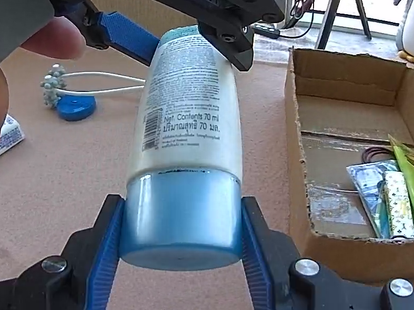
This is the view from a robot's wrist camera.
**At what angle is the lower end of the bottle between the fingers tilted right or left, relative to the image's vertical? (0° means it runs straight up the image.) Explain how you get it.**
Ends: lower (181, 271); upper (195, 26)
Result: 3 degrees left

